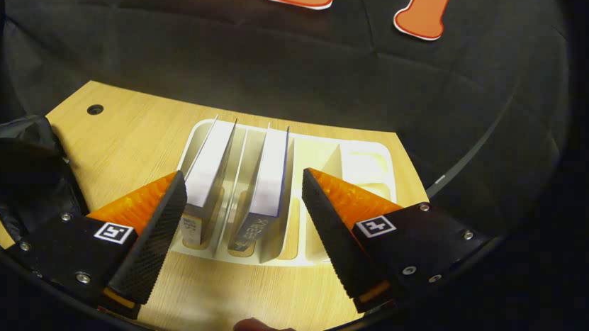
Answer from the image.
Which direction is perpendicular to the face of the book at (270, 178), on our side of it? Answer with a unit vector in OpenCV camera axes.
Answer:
[0.26, -0.62, -0.74]
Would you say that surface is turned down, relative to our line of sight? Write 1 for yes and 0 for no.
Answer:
0
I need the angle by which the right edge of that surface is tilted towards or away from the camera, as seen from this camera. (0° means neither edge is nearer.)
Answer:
Away by 14°
